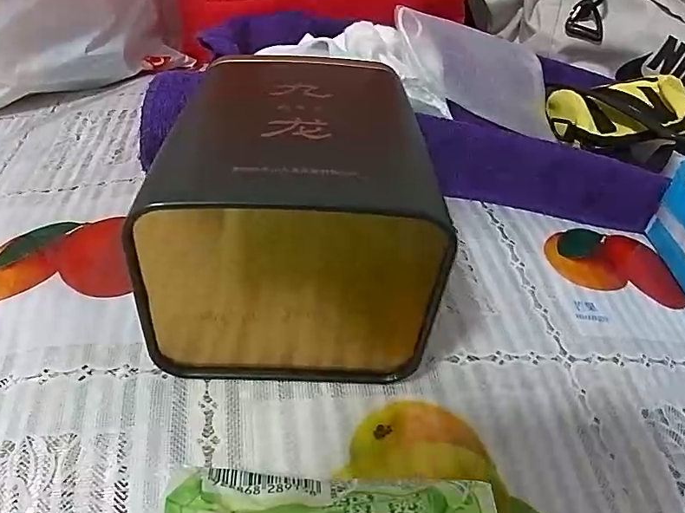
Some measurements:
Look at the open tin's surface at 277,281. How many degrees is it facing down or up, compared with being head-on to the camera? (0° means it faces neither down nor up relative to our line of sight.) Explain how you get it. Normal (right, down, forward): [0.03, 0.62, -0.78]
Result: Down by 41 degrees
